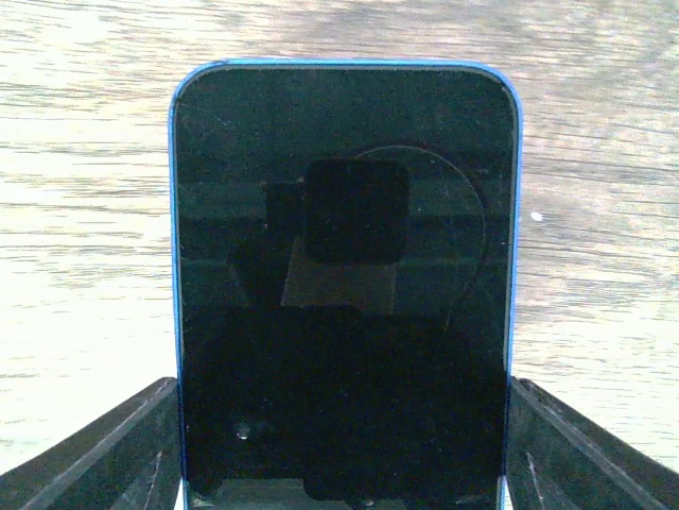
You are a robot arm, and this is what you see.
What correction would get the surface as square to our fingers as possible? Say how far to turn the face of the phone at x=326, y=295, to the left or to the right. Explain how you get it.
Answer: Normal (right, down, forward): (0.03, 0.07, -1.00)
Fingers: (0.01, -0.42, 0.91)
Result: Turn it 3° left
